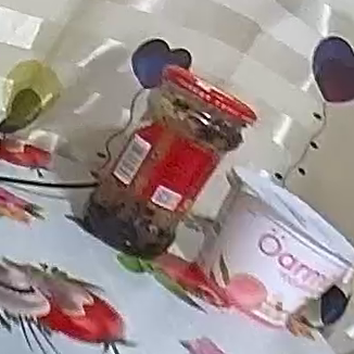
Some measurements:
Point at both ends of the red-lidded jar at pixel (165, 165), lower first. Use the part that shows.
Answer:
(112, 246) and (219, 86)
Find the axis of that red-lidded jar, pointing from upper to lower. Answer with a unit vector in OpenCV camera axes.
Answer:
x=-0.53, y=0.82, z=0.21
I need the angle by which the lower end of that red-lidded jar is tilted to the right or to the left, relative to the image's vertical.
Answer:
left by 34°
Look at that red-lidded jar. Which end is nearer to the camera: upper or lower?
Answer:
upper
